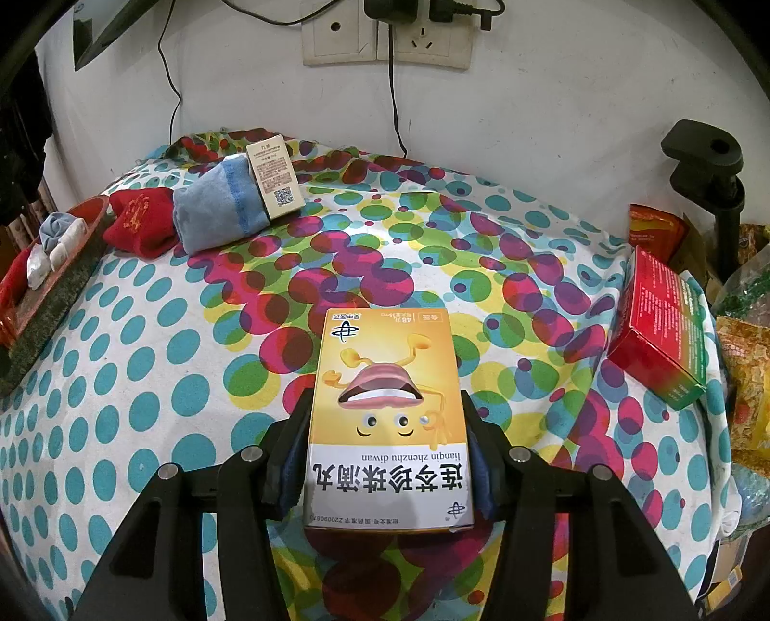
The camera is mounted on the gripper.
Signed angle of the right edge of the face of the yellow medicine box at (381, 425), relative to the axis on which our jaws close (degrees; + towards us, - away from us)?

0

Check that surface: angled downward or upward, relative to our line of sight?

upward

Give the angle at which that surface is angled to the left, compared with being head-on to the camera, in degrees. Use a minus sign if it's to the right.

1

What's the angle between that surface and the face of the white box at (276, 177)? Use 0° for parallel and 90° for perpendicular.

61 deg

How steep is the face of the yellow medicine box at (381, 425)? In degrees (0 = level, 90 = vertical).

2 deg

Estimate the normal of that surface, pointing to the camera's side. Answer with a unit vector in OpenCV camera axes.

x=0.00, y=-0.66, z=-0.75

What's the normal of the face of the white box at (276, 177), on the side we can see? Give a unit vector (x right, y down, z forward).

x=0.45, y=0.24, z=-0.86

